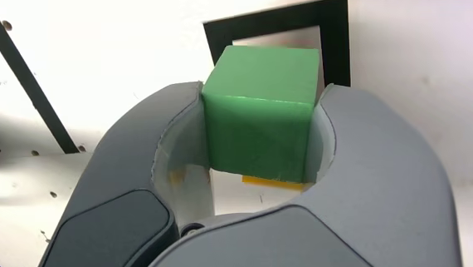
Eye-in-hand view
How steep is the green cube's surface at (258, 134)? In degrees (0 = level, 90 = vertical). 8 deg
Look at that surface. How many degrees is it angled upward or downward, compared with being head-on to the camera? downward by 33 deg
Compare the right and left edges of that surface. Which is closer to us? the right edge
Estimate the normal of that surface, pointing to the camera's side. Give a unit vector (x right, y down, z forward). (-0.26, 0.54, -0.80)
